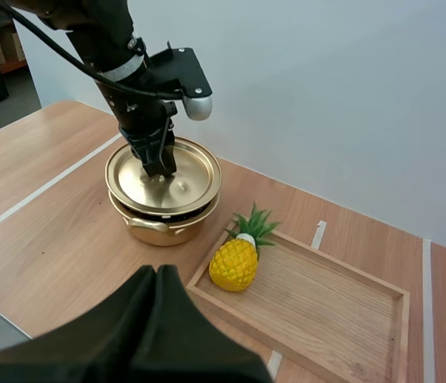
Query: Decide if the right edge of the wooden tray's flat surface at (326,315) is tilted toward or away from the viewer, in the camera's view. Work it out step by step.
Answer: Normal (right, down, forward): (0.14, -0.73, -0.67)
Result: Away from the viewer.
